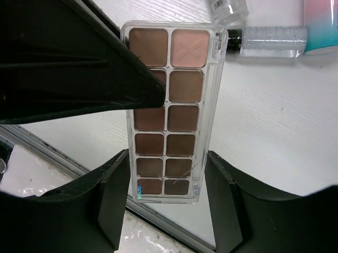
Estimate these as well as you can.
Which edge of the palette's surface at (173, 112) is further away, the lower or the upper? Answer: The lower edge.
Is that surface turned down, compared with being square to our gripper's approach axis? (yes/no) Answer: No.
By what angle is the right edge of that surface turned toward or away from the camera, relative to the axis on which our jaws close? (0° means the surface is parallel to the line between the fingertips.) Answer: 1 degree away from the camera.
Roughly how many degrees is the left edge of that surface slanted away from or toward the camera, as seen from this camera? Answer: 2 degrees toward the camera.
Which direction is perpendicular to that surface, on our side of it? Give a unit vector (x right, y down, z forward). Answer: [0.01, 0.50, -0.86]
